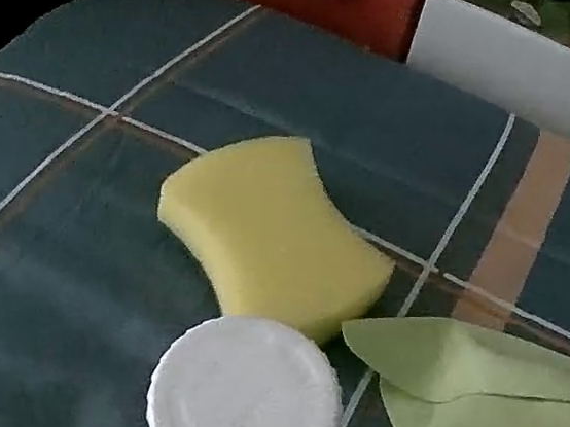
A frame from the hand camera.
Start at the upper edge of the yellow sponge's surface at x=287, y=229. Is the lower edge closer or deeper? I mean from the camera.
closer
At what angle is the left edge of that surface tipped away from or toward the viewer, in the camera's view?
toward the viewer by 10 degrees
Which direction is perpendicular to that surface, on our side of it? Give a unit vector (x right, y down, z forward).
x=0.14, y=-0.63, z=-0.76
